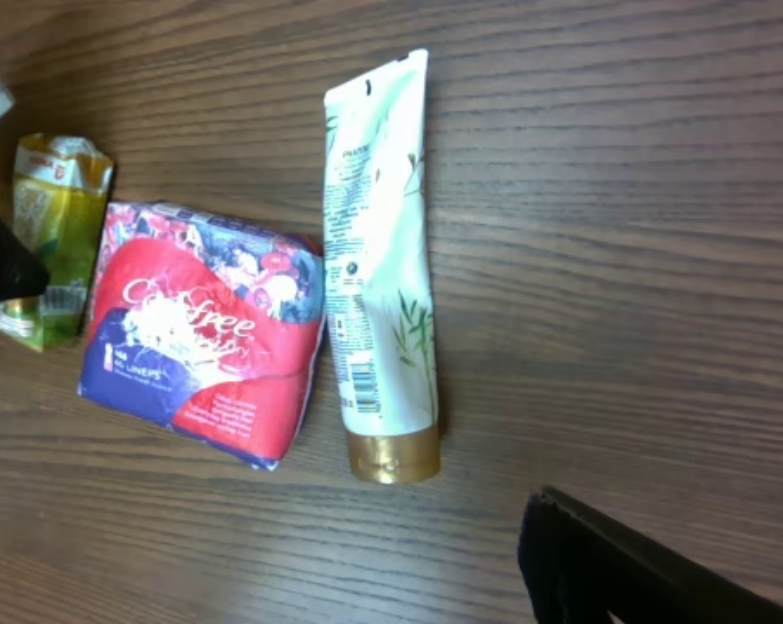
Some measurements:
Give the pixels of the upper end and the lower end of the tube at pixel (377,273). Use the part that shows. (365,57) and (388,482)
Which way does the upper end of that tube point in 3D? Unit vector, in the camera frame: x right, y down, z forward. x=-0.05, y=-1.00, z=-0.02
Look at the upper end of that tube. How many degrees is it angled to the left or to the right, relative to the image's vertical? to the left by 3°
